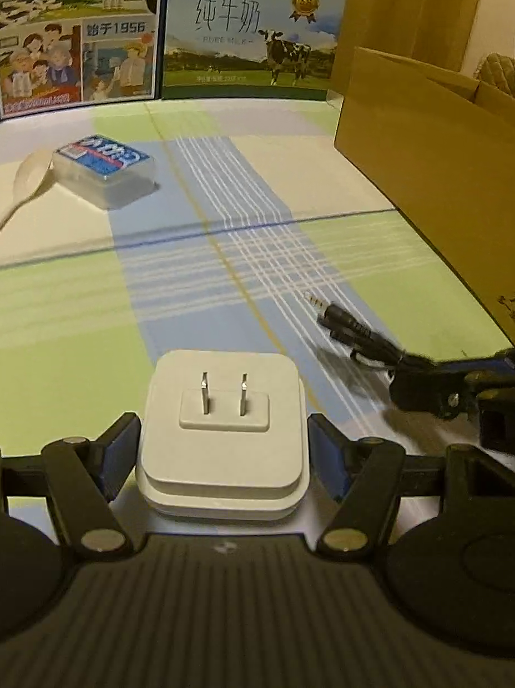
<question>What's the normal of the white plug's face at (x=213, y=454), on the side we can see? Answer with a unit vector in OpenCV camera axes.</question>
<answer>x=0.07, y=-0.59, z=-0.80</answer>
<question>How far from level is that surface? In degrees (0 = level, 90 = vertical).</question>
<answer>6°</answer>
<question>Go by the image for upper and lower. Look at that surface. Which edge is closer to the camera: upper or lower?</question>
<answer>Lower</answer>
